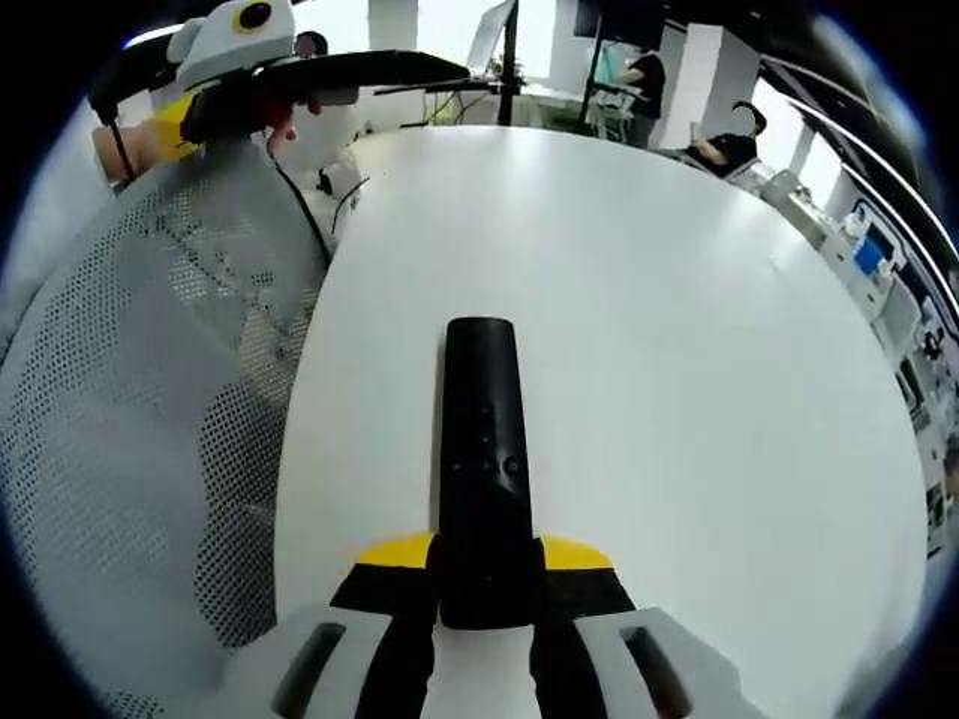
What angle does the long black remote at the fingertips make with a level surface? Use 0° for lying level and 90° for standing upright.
2°

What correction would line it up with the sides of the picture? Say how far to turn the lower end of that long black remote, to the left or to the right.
turn it to the left by 2°

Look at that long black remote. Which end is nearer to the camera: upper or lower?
the lower end

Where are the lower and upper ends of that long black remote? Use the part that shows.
488,628 and 477,317

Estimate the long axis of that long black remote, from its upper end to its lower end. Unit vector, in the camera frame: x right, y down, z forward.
[0.03, 0.79, -0.61]

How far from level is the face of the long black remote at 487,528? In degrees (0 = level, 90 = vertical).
3°

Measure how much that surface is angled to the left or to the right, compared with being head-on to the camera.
to the right by 1°

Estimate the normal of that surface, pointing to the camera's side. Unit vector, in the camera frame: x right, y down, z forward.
[-0.01, -0.62, -0.79]

